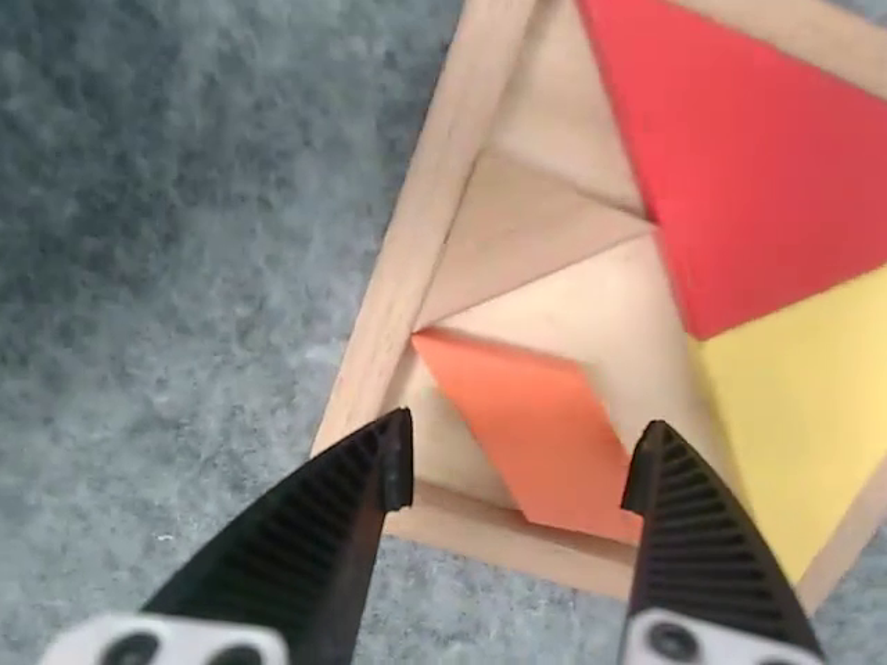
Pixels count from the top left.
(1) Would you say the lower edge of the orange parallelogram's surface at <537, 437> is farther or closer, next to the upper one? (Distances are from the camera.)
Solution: farther
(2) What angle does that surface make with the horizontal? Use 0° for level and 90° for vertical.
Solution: 2°
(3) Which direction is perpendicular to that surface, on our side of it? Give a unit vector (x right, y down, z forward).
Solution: (0.01, 0.32, -0.95)
